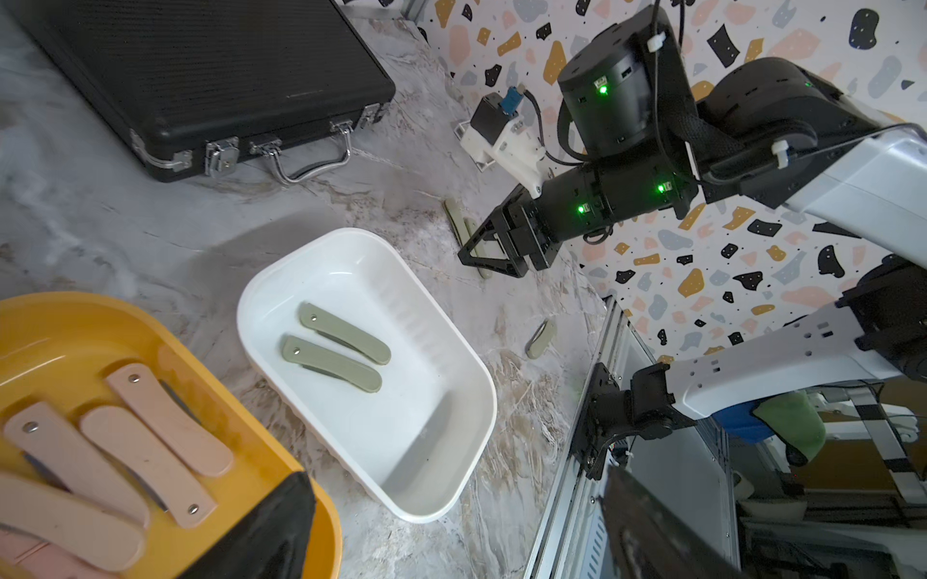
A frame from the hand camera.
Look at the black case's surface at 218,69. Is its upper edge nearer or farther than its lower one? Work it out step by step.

Normal (right, down, forward): (0.61, -0.38, -0.69)
Result: farther

